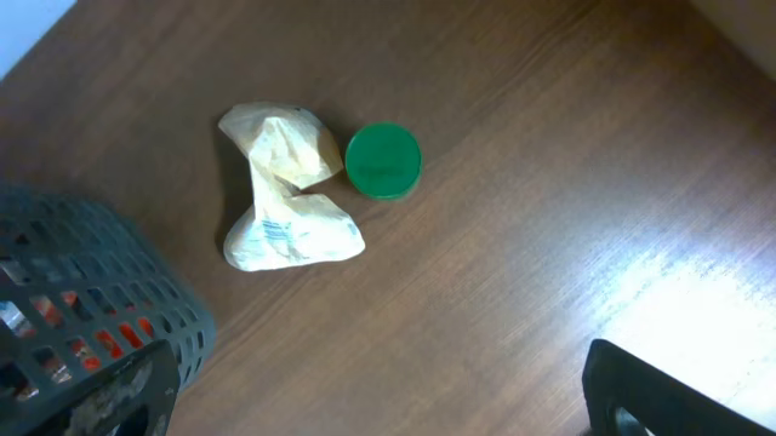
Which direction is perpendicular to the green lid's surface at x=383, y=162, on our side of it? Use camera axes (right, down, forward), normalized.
x=-0.04, y=0.00, z=-1.00
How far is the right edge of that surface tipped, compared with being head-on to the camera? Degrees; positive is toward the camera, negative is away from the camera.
3
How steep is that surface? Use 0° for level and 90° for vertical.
1 degree
